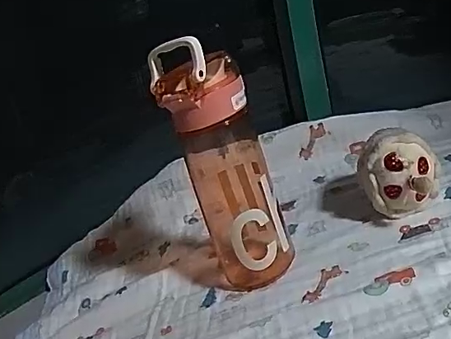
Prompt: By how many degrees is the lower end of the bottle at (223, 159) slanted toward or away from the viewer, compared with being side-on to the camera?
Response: 17 degrees away from the viewer

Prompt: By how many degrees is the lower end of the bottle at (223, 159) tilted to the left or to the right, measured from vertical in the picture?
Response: 18 degrees to the right

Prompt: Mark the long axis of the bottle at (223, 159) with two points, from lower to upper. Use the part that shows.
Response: (268, 283) and (188, 33)

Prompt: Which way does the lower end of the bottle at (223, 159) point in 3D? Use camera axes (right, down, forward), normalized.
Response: x=0.34, y=0.89, z=0.30

